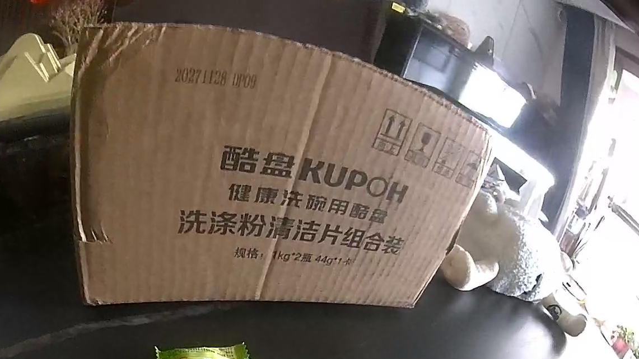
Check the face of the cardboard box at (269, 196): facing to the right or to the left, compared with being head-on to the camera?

Right.

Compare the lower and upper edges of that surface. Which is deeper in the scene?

Lower.

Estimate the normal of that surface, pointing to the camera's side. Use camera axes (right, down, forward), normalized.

[0.37, 0.37, -0.85]

